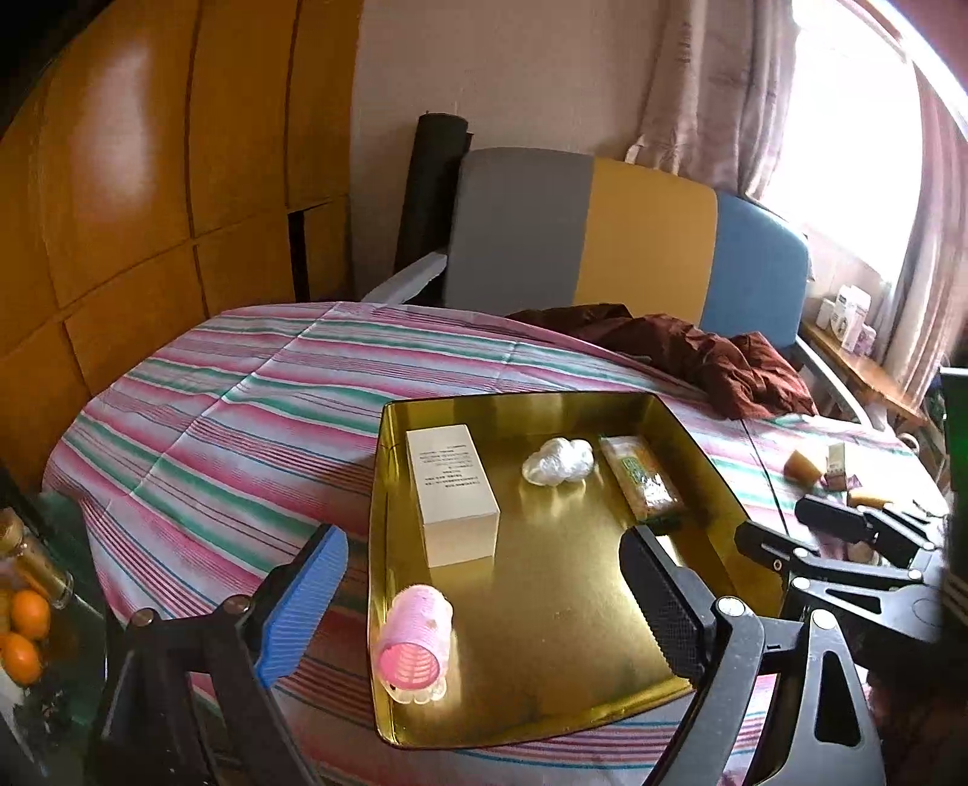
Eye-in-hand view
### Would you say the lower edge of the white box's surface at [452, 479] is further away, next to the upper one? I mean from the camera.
No

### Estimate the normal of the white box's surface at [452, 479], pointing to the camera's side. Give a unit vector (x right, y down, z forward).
(0.07, -0.84, -0.54)

